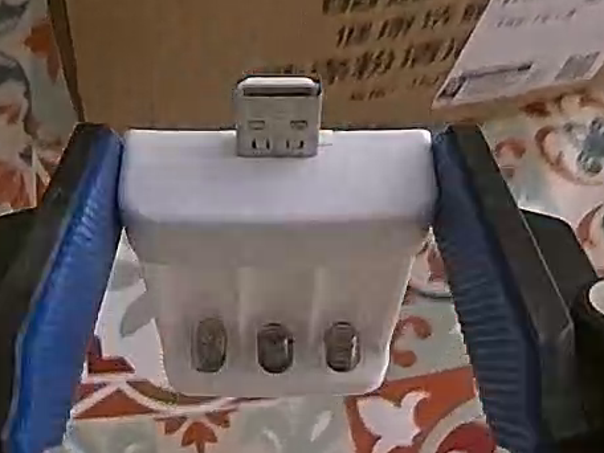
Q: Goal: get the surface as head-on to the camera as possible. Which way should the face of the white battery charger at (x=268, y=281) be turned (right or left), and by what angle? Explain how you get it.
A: Normal (right, down, forward): [0.05, 0.79, -0.61]
Result: Turn it left by 2 degrees.
